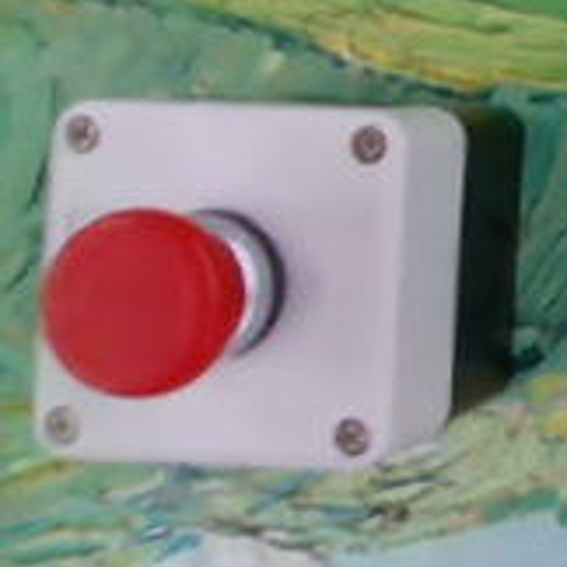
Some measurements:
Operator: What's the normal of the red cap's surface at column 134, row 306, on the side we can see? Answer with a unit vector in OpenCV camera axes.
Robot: x=-0.38, y=0.08, z=-0.92
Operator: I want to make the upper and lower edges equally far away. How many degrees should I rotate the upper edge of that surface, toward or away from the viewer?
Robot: turn it away from the viewer by 6°
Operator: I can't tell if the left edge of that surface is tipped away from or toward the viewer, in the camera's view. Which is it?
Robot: away
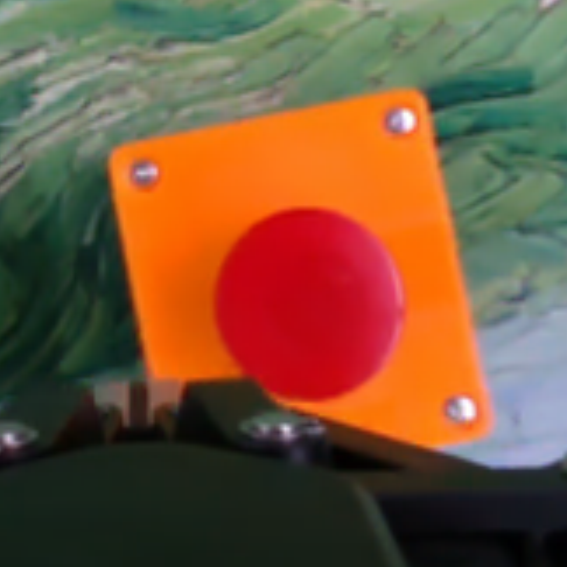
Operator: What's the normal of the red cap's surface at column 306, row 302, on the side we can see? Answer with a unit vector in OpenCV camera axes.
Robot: x=0.02, y=0.07, z=-1.00
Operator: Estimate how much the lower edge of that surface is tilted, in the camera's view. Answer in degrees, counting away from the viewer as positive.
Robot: 5
